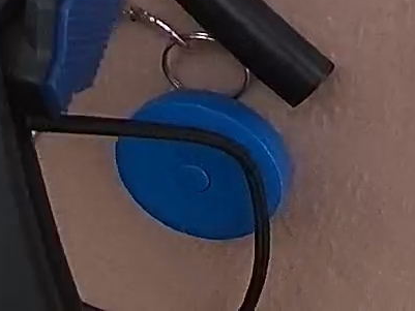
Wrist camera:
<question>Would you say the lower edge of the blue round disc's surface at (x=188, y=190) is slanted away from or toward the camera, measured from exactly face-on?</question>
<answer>Away</answer>
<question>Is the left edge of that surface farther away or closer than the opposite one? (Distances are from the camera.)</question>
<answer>Farther away</answer>
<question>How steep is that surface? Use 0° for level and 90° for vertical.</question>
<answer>4°</answer>
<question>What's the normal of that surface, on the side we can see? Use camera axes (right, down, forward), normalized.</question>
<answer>(-0.35, 0.50, -0.79)</answer>
